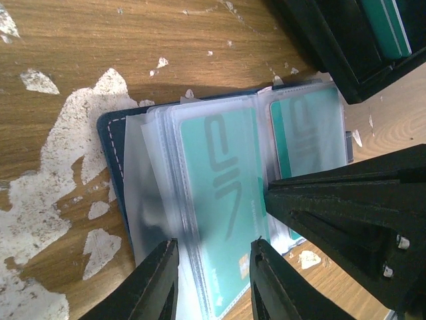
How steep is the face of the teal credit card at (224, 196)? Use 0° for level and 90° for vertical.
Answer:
6°
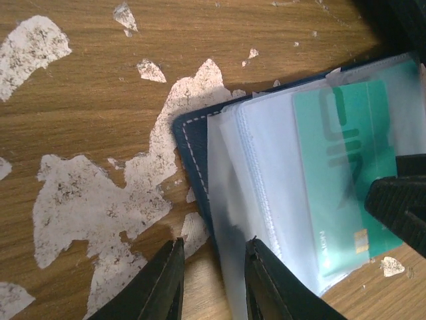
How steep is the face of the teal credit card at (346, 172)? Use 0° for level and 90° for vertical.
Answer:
2°
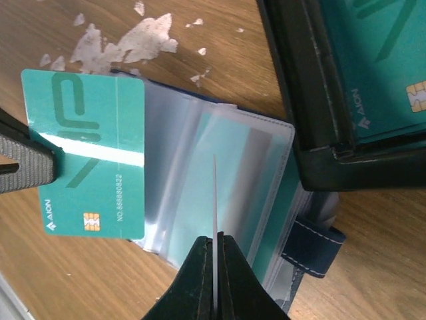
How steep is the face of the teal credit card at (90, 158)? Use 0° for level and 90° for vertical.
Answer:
31°
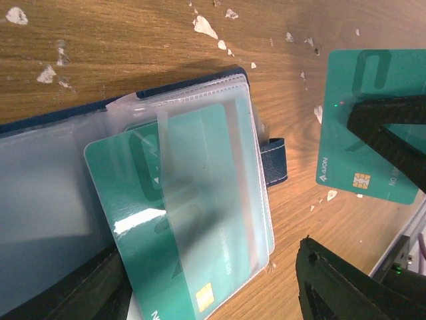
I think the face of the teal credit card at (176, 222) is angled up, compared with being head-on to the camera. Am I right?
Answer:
no
